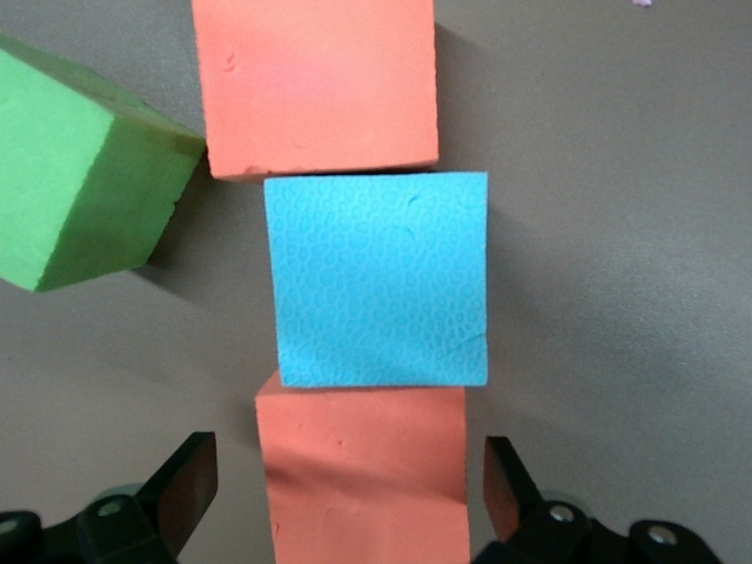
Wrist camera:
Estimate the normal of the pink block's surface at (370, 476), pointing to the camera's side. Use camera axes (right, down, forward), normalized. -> x=-0.06, y=0.16, z=-0.99
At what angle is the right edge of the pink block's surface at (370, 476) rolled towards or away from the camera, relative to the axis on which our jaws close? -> towards the camera by 3°
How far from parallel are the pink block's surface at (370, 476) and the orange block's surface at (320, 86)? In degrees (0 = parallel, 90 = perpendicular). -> 1°
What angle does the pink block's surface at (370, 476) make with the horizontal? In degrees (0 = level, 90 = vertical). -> 1°
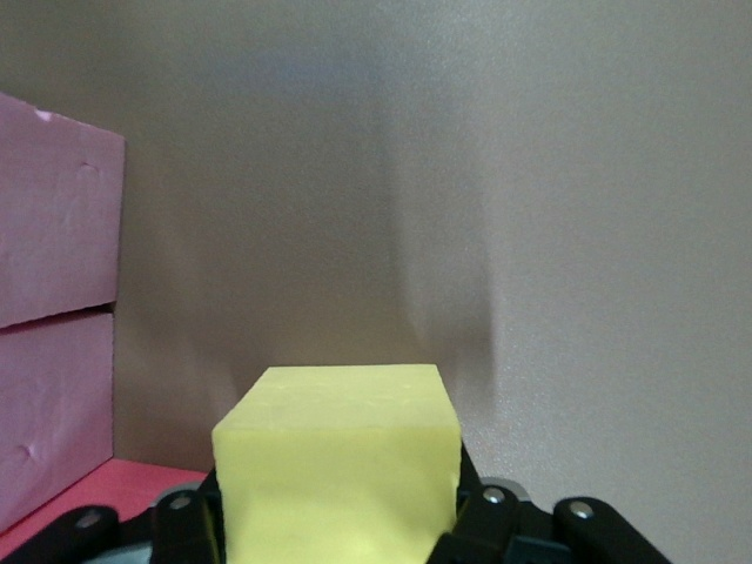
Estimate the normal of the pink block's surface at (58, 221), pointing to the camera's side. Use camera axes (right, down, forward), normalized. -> x=1.00, y=0.09, z=-0.03
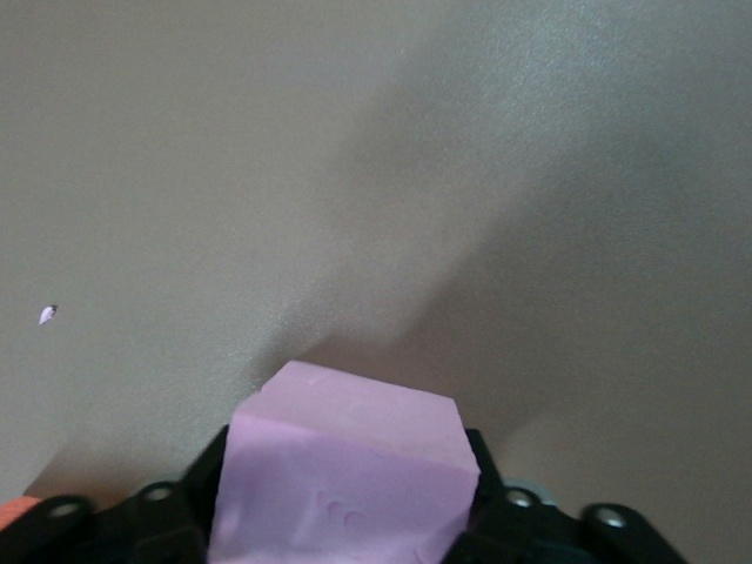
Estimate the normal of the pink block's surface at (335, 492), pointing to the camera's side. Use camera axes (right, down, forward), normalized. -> x=-0.05, y=0.00, z=-1.00
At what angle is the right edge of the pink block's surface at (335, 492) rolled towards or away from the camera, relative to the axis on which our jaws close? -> towards the camera by 2°
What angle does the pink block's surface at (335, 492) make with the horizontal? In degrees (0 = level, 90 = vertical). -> 4°
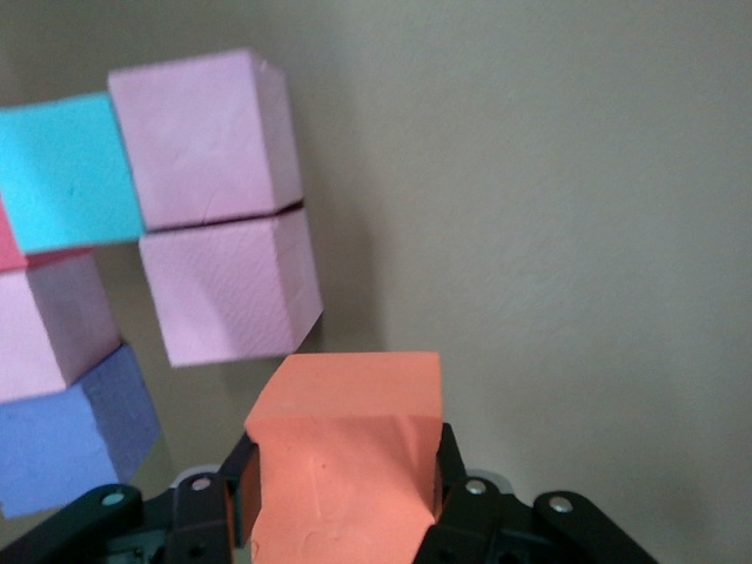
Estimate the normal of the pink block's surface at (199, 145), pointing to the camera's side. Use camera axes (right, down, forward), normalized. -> x=-0.04, y=0.28, z=-0.96
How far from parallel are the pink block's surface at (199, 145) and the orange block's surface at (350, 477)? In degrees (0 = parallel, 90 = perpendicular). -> 7°
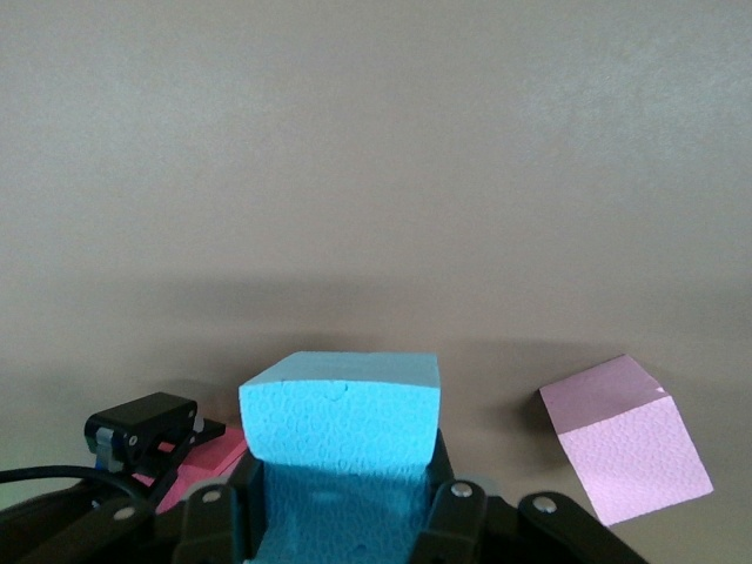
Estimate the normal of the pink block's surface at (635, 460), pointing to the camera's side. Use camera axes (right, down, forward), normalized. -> x=-0.17, y=0.18, z=-0.97
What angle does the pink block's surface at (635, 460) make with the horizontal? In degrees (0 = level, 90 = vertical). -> 0°
